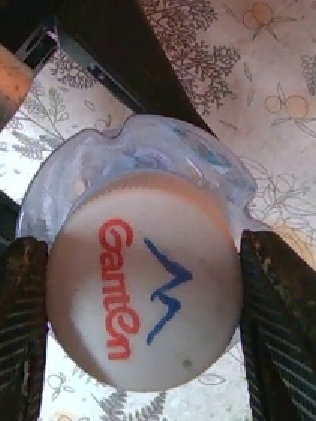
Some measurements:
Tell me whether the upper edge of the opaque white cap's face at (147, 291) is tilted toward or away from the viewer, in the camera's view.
Toward
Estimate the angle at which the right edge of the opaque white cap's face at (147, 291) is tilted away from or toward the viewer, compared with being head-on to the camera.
0 degrees
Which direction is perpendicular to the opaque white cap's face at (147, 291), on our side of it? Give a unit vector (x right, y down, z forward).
[0.01, 0.26, -0.97]
